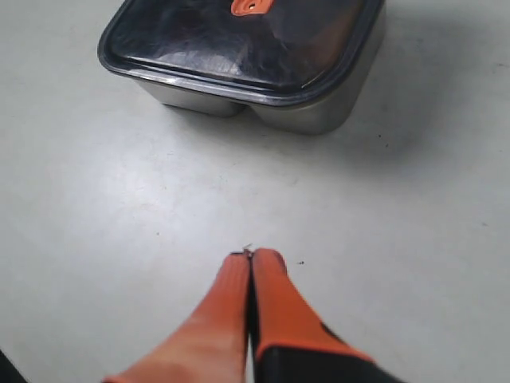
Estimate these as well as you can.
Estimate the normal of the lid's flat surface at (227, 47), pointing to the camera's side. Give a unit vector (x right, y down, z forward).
[-0.36, -0.38, -0.85]
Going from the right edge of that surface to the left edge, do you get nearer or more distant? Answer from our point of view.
more distant
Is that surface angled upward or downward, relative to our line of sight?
up
